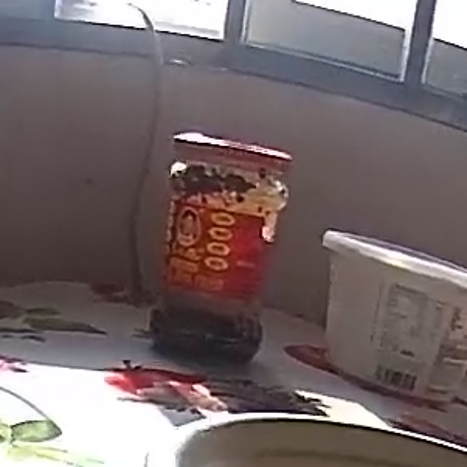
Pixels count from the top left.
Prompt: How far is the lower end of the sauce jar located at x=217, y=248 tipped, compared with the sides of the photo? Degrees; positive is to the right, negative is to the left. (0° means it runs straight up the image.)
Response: -8

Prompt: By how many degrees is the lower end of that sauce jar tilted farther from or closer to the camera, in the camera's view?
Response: Farther from the camera by 7 degrees

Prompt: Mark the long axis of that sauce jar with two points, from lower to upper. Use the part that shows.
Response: x=200, y=360 and x=232, y=139

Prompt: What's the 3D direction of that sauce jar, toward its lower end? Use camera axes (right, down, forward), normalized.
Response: [-0.17, 0.98, 0.11]

